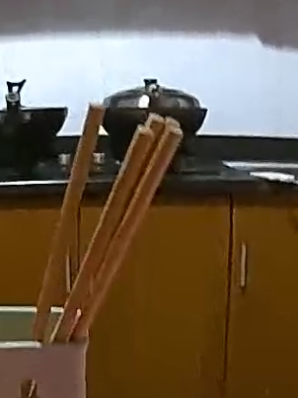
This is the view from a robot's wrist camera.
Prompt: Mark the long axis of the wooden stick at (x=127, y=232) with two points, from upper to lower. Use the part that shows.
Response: (x=178, y=122) and (x=76, y=342)

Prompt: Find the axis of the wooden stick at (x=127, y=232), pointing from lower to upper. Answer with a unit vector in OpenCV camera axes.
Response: [0.40, -0.86, -0.32]

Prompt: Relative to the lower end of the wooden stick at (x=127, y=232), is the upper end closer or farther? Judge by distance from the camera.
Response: closer

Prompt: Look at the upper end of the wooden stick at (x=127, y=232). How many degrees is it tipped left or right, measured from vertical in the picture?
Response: right by 25 degrees

